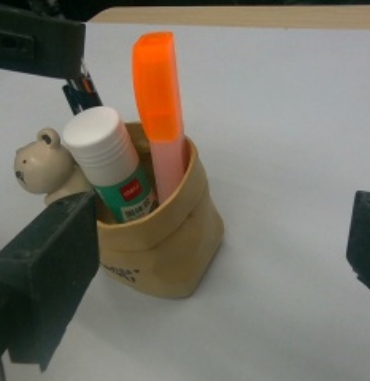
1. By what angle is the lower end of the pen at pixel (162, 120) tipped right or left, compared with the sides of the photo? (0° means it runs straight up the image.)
10 degrees right.
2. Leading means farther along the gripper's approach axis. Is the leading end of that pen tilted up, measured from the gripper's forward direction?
No.
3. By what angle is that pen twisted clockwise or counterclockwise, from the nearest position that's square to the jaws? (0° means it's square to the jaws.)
8 degrees counterclockwise.
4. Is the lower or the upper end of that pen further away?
Lower.
